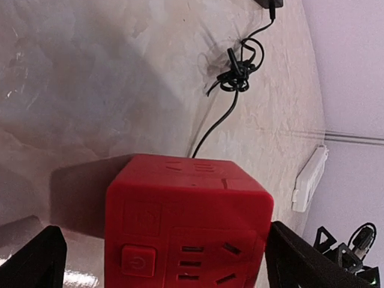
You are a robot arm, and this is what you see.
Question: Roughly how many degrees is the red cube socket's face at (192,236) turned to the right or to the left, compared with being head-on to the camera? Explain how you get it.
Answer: Normal (right, down, forward): [0.09, 0.10, -0.99]
Result: 6 deg right

